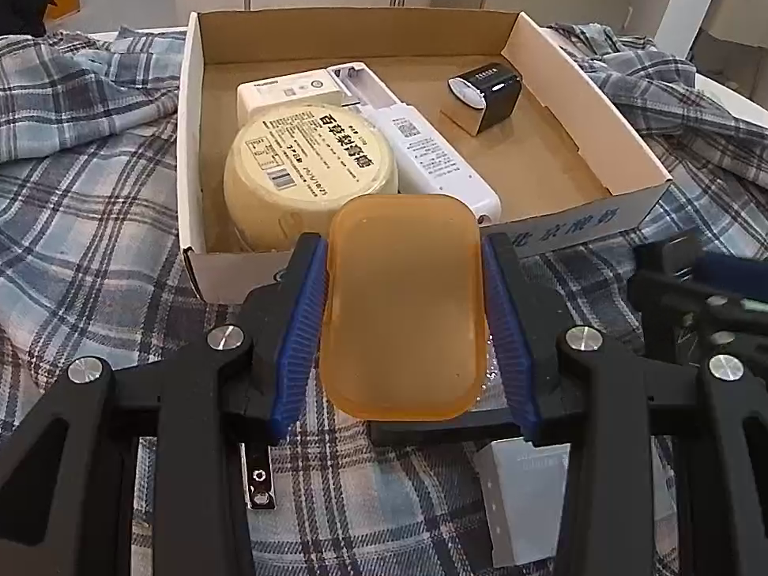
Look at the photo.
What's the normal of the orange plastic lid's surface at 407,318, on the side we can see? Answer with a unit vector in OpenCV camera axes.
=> (-0.02, -0.04, -1.00)
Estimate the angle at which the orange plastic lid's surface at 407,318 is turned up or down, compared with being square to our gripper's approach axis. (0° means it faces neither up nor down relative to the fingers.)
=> 37° up
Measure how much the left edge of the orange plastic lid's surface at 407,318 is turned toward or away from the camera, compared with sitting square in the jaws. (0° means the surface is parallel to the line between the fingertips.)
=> 0°
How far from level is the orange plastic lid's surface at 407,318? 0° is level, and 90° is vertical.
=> 33°
